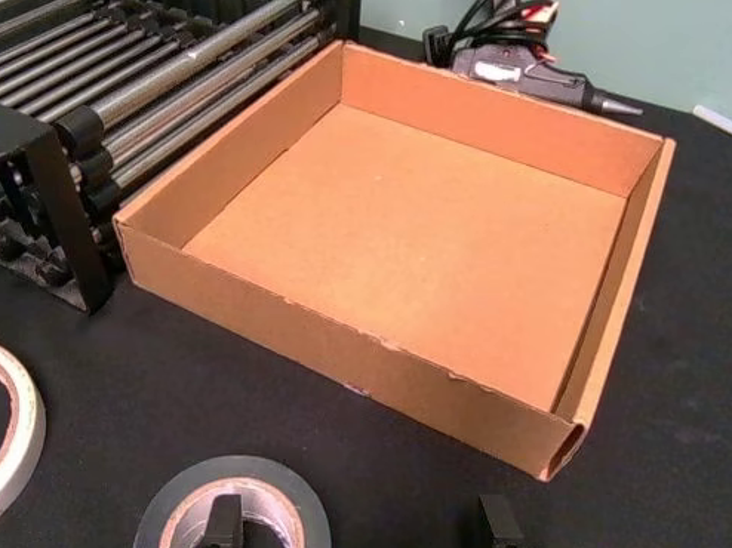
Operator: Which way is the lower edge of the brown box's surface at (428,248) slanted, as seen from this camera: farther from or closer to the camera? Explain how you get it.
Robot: Normal (right, down, forward): x=0.08, y=-0.71, z=-0.70
Result: Closer to the camera.
